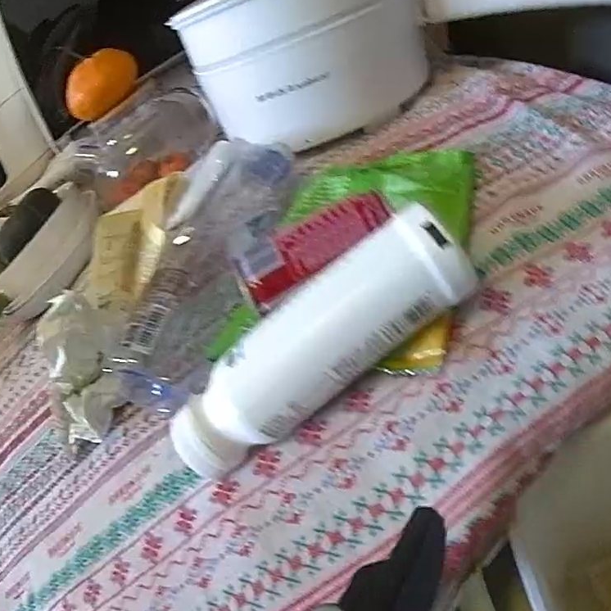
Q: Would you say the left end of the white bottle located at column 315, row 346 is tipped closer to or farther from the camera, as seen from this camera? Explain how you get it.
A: Ends: left column 185, row 462; right column 456, row 240
Axis, right to left (right, down, forward): (-0.78, 0.60, 0.17)
Result: farther
